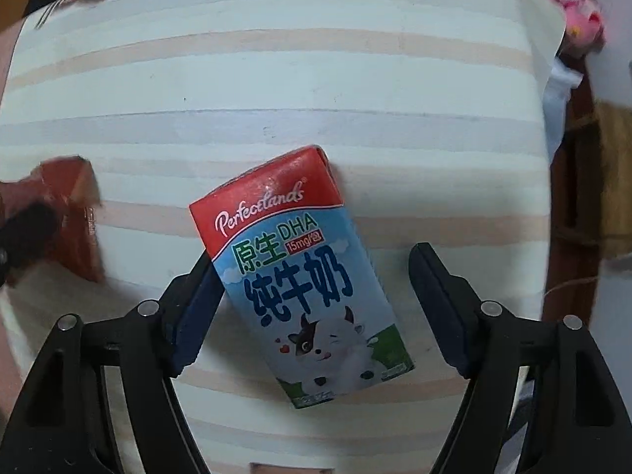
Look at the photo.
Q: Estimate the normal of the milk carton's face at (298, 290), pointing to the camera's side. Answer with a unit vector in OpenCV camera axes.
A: x=-0.04, y=0.09, z=-1.00
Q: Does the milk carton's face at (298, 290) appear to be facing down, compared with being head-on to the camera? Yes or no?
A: Yes
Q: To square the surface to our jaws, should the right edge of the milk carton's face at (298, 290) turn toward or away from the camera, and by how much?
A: Turn it 2 deg away from the camera
